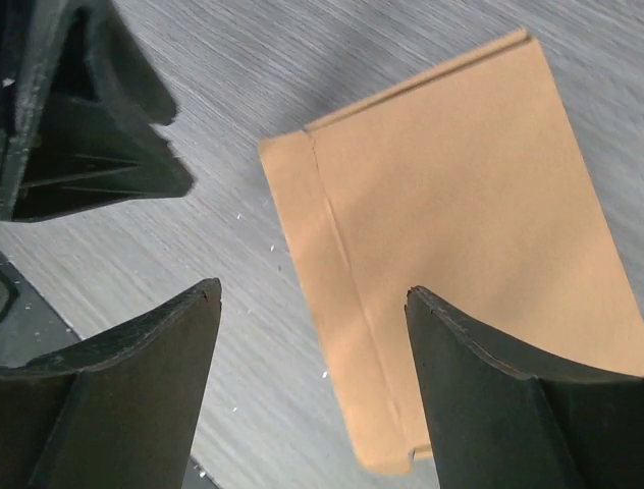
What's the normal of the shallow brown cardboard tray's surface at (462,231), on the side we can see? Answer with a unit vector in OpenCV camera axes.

[-0.28, 0.04, -0.96]

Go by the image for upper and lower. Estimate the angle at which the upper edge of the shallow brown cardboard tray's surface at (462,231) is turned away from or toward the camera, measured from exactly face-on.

1° toward

